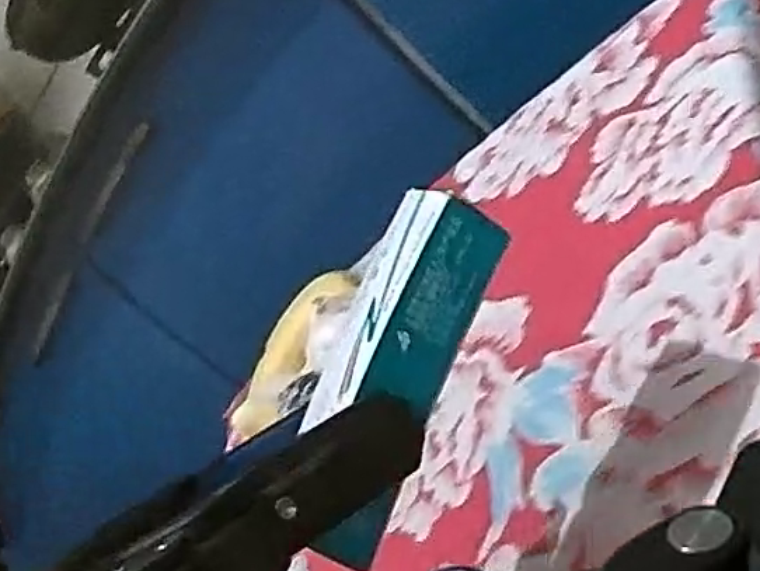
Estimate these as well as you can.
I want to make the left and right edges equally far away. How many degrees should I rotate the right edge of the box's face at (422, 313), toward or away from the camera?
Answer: turn it 12° toward the camera
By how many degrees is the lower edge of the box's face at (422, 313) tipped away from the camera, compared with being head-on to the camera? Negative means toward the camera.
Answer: 8
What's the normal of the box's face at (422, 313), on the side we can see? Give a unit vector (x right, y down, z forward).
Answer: [0.16, 0.11, -0.98]
